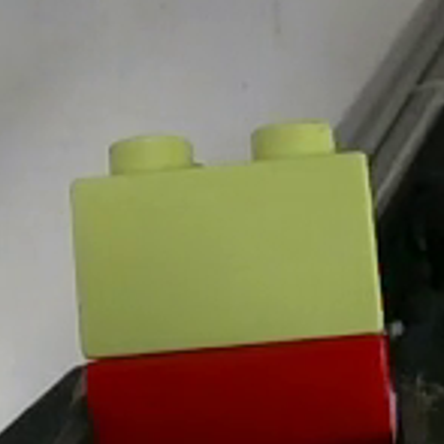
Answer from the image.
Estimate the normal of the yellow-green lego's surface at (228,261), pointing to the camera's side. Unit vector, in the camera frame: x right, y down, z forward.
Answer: x=-0.11, y=-0.08, z=-0.99
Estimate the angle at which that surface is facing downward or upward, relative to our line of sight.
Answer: 3° upward.
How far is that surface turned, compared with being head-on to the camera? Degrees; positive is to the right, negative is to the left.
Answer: -6
